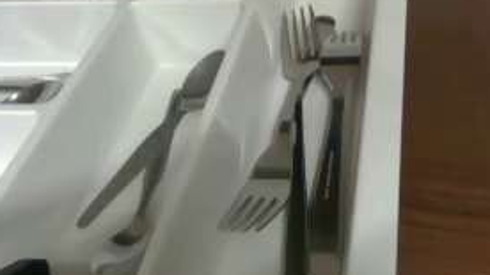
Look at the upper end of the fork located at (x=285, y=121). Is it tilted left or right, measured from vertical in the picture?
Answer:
Right
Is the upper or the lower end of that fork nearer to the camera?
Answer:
The lower end
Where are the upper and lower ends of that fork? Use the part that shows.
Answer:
(x=312, y=8) and (x=257, y=238)
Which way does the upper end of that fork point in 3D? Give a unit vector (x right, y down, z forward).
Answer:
[0.21, -0.71, 0.67]
